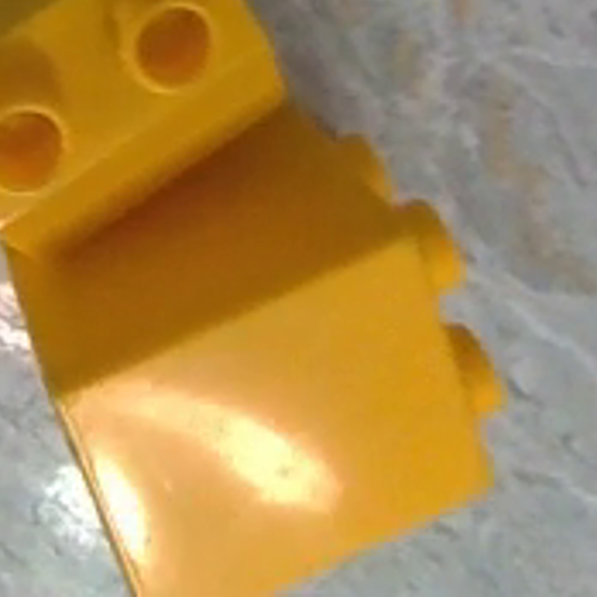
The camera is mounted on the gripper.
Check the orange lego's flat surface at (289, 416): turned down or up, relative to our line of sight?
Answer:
down
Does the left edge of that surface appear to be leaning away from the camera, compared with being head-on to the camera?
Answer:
no
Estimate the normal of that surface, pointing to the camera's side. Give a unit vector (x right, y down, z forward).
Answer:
x=0.33, y=0.50, z=-0.80
